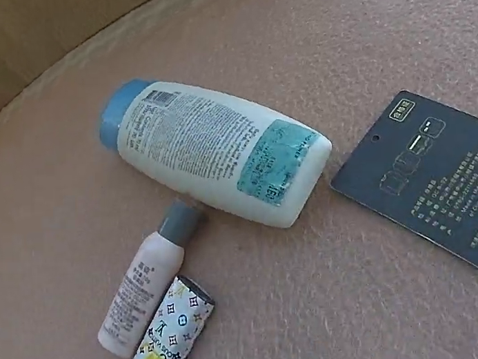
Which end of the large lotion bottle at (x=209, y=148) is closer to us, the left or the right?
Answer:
right
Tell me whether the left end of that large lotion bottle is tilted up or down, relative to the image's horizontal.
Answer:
up
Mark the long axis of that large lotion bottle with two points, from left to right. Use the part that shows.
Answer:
(x=103, y=109) and (x=315, y=192)
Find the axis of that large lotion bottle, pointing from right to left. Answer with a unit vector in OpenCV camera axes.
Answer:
[-0.72, -0.32, 0.62]
